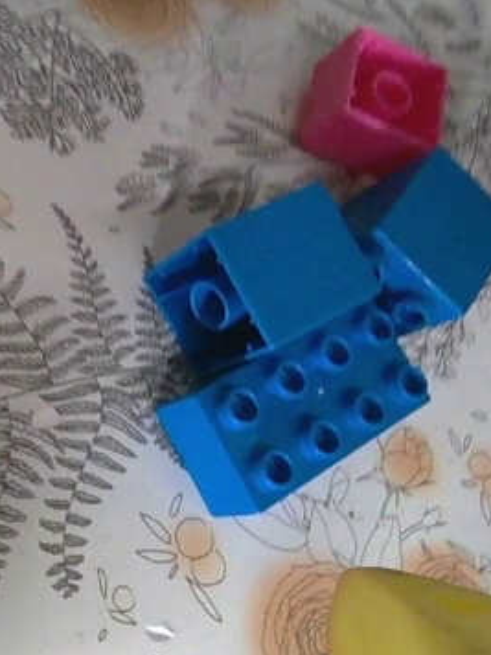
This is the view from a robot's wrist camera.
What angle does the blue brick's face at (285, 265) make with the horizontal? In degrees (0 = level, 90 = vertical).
1 degree
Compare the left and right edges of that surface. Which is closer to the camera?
Left
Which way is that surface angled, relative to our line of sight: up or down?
Up
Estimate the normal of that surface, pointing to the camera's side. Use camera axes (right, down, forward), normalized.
(0.56, -0.28, -0.78)
